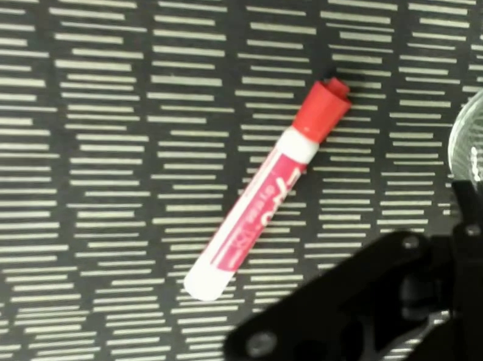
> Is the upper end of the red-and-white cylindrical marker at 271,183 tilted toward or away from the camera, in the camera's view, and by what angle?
21° toward
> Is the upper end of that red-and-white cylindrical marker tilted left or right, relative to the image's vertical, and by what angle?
34° right
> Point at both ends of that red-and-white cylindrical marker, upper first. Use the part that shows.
340,81 and 194,297
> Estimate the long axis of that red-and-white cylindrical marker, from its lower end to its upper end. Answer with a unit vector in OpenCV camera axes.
[0.49, -0.79, -0.36]
